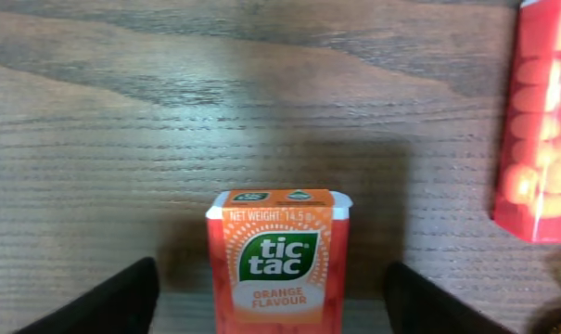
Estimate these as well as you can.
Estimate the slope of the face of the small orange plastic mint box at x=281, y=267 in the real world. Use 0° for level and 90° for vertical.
0 deg
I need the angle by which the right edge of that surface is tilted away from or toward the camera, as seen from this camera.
0 deg
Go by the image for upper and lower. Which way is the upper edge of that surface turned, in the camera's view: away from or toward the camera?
toward
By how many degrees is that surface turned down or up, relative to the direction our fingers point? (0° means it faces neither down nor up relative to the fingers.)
14 deg up
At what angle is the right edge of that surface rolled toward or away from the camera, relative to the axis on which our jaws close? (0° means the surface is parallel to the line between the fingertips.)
1 deg away
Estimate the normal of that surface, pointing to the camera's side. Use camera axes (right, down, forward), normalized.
x=0.00, y=0.21, z=-0.98
